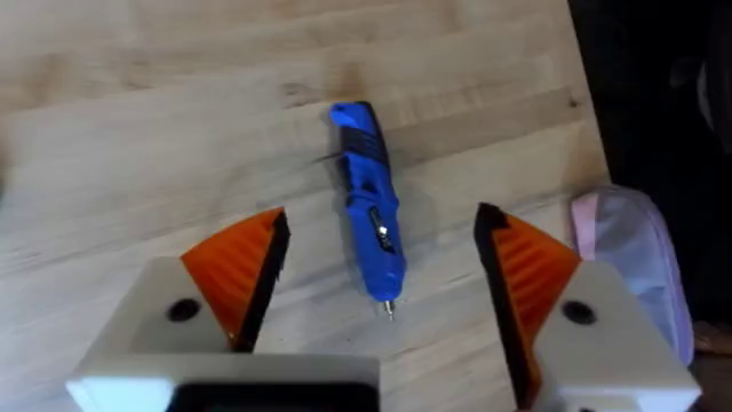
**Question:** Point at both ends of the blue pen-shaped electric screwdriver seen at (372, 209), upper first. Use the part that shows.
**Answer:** (355, 100) and (389, 319)

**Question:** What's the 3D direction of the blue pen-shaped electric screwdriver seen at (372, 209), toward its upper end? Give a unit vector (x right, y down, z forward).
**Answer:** x=-0.15, y=-0.99, z=0.05

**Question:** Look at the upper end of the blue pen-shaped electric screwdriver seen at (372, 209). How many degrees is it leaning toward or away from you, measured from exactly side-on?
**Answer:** away from me by 3°

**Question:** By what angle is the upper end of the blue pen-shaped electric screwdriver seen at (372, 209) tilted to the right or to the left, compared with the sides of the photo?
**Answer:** to the left by 9°

